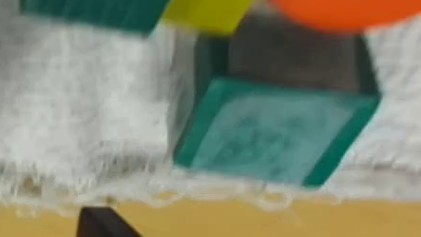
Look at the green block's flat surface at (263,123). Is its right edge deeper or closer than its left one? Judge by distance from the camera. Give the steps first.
Normal (right, down, forward): (0.10, 0.68, -0.72)
Result: deeper
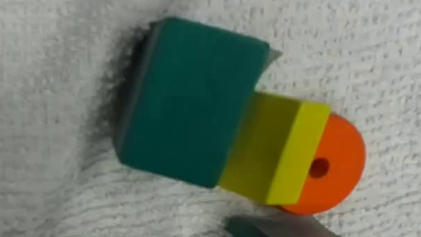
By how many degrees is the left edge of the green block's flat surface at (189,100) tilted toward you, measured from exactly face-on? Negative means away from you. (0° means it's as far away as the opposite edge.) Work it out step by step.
Normal (right, down, forward): (0.25, 0.16, -0.95)
Result: 13
